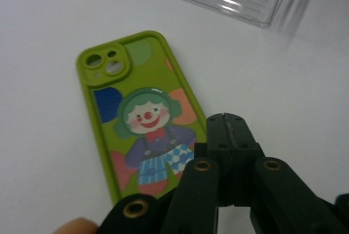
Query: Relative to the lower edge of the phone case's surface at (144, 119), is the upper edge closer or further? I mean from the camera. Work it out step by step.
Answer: Normal (right, down, forward): x=-0.12, y=-0.41, z=-0.90
Result: Further
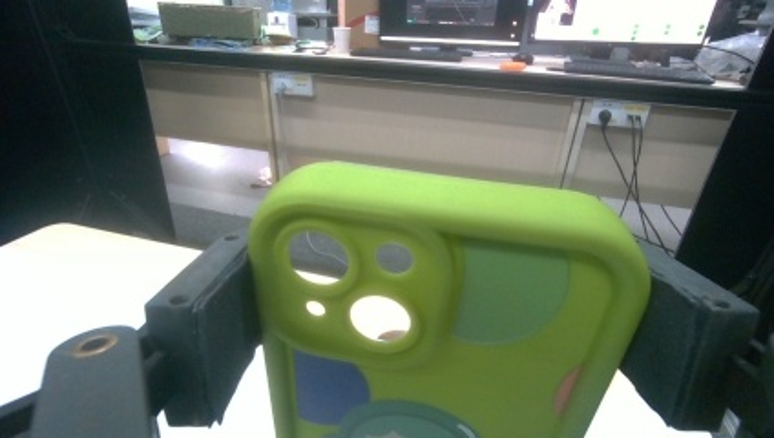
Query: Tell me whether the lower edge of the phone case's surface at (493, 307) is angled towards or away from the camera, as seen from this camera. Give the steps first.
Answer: Normal (right, down, forward): x=-0.13, y=0.37, z=-0.92
Result: Away
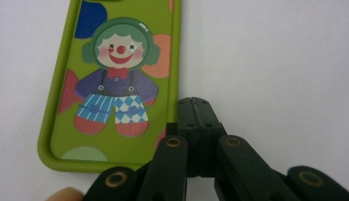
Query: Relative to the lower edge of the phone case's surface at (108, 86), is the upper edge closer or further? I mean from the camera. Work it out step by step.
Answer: Normal (right, down, forward): x=-0.01, y=-0.22, z=-0.97
Result: Further
